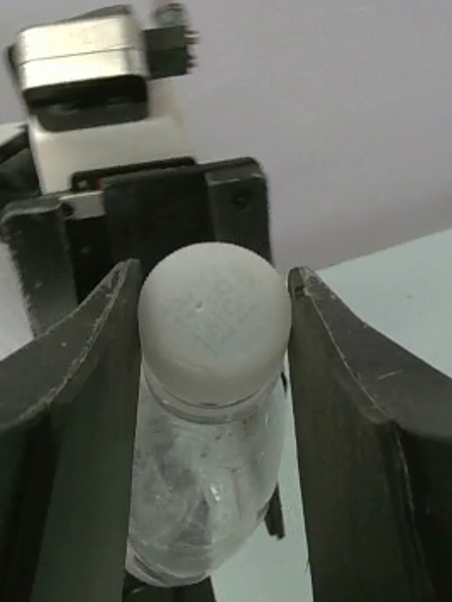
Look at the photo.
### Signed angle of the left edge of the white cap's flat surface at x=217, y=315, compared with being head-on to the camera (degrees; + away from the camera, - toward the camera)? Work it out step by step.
Normal (right, down, forward): [-0.02, -0.20, -0.98]
Result: 2

